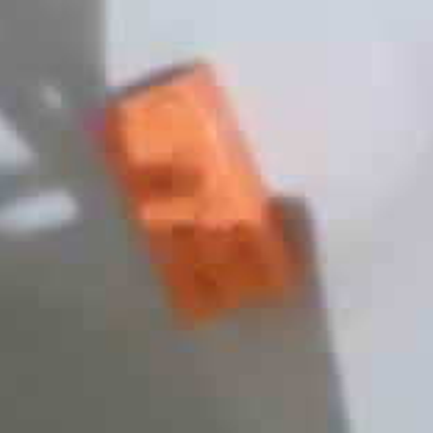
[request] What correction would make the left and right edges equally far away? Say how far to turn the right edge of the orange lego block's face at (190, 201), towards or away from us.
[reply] Turn it away from us by 18 degrees.
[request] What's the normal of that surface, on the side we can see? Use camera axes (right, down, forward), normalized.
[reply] (-0.28, 0.19, -0.94)
